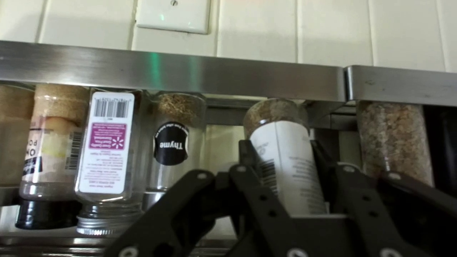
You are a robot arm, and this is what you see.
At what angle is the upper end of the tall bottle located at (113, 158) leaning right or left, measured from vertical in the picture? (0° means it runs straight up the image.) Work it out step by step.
Ends: upper (118, 87); lower (107, 234)
Result: 4° right
